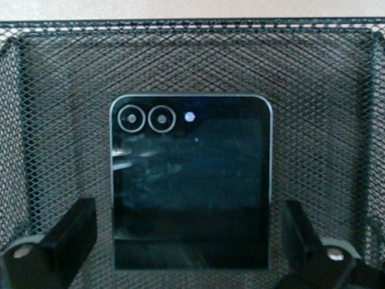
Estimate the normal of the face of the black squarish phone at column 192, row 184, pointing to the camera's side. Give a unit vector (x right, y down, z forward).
(-0.05, 0.23, -0.97)
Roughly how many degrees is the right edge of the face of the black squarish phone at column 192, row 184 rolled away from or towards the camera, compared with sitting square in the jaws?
0°
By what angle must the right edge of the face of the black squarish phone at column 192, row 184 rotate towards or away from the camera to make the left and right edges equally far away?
turn it away from the camera by 3°
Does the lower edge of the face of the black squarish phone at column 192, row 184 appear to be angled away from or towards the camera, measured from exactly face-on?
away
